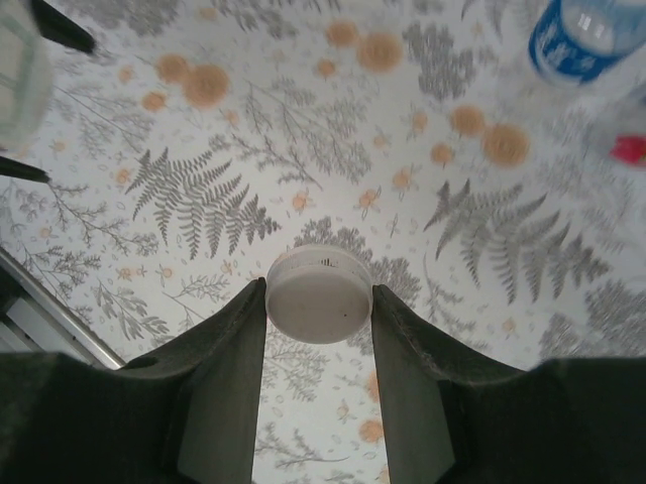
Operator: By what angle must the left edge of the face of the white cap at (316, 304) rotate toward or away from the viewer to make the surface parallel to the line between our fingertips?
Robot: Turn it toward the viewer by 1 degree
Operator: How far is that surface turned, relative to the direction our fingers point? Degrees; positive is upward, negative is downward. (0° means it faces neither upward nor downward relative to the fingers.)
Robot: 24
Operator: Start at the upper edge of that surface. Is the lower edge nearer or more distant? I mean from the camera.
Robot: More distant
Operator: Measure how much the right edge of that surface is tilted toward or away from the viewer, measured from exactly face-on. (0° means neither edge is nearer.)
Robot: Toward the viewer by 2 degrees
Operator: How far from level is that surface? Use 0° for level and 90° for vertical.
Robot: 33 degrees
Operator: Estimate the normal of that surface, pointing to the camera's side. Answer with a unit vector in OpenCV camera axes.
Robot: [-0.02, 0.44, -0.90]
